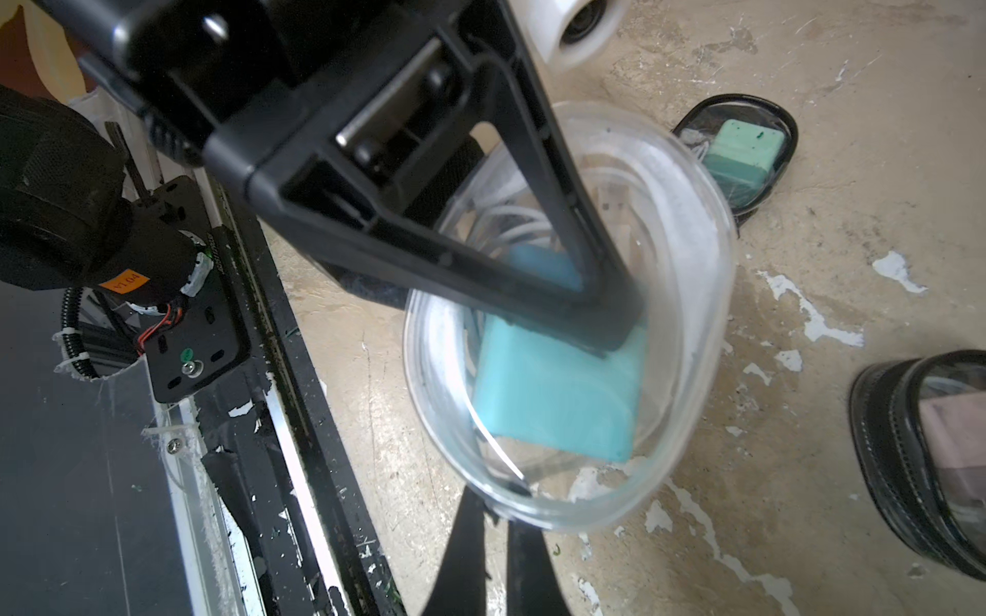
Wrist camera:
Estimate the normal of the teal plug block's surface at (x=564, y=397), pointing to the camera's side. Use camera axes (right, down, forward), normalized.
[0.12, -0.17, -0.98]
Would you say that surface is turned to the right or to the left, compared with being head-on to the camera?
right
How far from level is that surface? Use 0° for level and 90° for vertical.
17°
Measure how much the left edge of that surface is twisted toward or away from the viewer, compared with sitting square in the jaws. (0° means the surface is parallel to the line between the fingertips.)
toward by 7°
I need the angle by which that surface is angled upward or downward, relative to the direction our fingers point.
up by 37°
